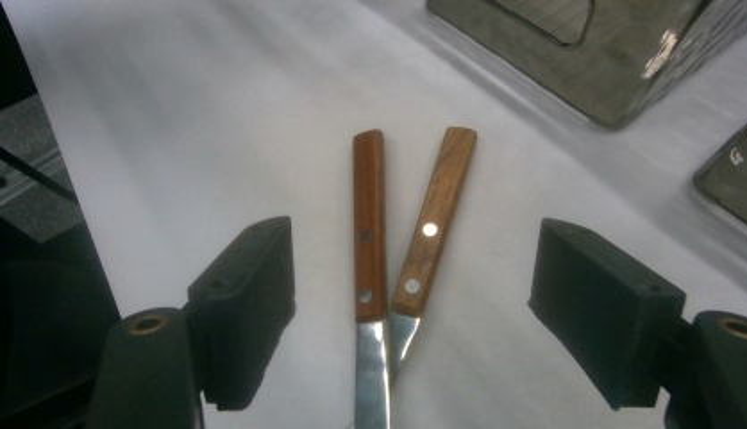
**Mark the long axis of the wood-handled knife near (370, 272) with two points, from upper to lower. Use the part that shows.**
(365, 131) and (375, 428)

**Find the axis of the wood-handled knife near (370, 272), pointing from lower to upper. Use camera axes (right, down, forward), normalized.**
[-0.03, -0.88, 0.47]

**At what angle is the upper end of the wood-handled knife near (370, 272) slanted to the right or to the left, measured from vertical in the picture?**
Left by 2 degrees

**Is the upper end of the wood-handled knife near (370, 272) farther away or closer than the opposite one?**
Farther away

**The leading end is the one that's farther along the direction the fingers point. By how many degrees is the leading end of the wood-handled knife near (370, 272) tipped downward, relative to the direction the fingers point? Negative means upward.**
-44

